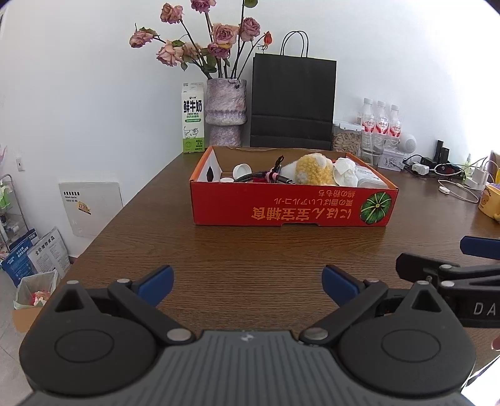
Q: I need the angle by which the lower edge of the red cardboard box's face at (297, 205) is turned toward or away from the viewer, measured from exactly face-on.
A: 31° away
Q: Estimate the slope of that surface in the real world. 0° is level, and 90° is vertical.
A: 87°
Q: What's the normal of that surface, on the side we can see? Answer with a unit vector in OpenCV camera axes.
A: (0.02, 0.50, -0.87)
